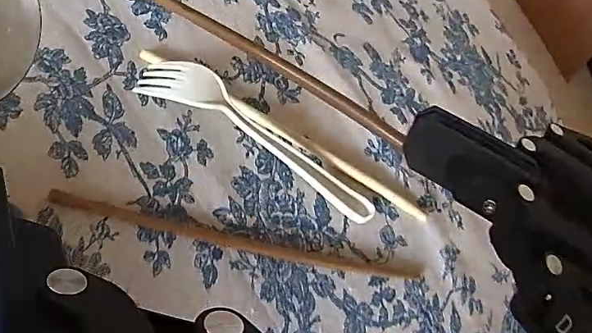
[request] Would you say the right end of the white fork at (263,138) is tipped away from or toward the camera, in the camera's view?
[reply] away
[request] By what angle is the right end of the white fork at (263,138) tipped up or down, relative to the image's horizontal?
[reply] 35° down
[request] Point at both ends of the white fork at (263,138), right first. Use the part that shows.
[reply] (372,217) and (148,63)
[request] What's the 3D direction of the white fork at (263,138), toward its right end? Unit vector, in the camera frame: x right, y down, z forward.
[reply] [0.77, 0.51, 0.37]
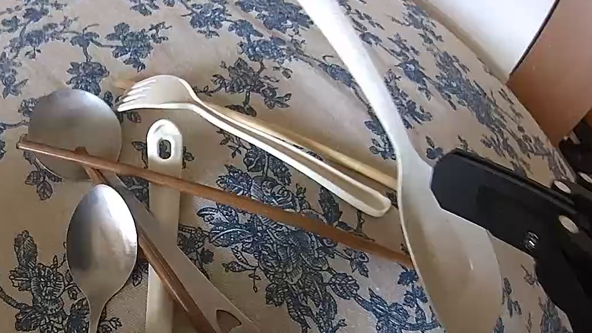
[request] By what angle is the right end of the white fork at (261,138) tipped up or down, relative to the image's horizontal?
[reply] 28° down
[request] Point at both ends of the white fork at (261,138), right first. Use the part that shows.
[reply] (385,215) and (129,77)
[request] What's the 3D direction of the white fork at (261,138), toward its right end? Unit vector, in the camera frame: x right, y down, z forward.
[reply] [0.86, 0.48, 0.16]
